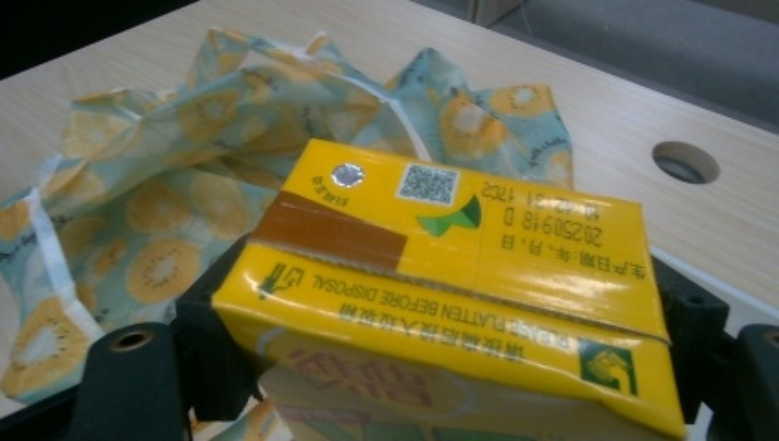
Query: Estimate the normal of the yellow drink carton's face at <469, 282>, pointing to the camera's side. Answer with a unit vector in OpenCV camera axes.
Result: (0.00, -0.62, -0.79)
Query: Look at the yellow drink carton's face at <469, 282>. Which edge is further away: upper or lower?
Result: upper
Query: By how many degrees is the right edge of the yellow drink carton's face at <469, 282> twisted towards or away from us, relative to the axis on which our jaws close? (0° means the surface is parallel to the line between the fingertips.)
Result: 0 degrees
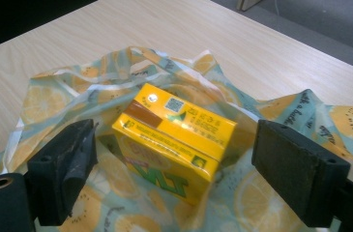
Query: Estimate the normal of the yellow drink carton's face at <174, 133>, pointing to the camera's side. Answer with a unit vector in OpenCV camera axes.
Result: (0.02, -0.53, -0.85)
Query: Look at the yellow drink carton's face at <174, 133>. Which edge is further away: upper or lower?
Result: upper
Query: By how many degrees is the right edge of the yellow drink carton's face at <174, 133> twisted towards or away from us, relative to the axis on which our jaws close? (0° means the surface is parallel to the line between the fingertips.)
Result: 5 degrees towards
